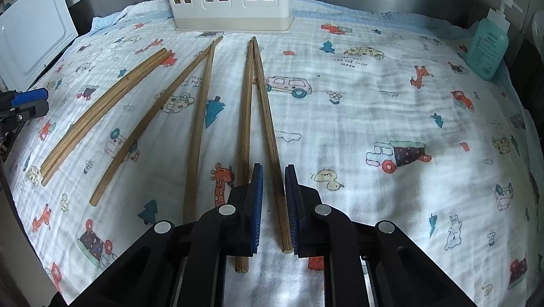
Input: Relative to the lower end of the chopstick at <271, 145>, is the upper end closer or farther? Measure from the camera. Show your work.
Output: Ends: upper <254, 36>; lower <289, 252>
Axis, lower to upper (right, down, forward): x=-0.14, y=-0.86, z=0.50
Result: Farther.
